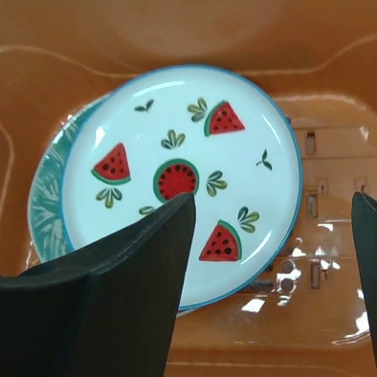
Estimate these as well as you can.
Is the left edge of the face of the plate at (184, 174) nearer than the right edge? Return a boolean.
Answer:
false
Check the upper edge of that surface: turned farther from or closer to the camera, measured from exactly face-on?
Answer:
farther from the camera
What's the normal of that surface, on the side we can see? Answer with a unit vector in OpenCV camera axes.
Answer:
[-0.31, -0.18, -0.93]
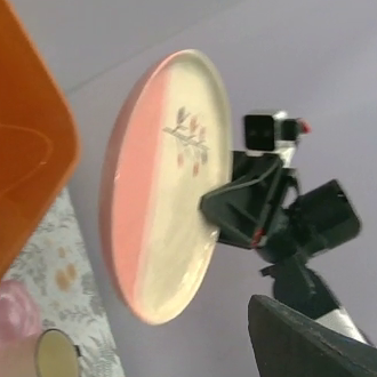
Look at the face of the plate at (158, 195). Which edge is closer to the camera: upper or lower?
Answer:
the upper edge
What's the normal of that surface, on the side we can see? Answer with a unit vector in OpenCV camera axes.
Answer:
[0.91, 0.12, -0.39]
